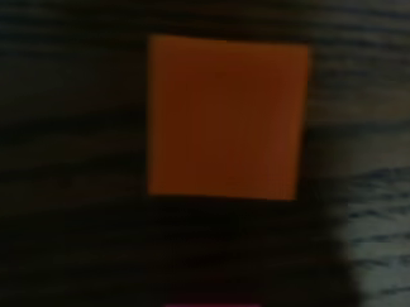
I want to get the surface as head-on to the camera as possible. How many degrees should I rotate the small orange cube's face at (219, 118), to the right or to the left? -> Turn it to the left by 3°
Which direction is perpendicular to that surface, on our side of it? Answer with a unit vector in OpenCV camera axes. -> (0.01, 0.14, -0.99)
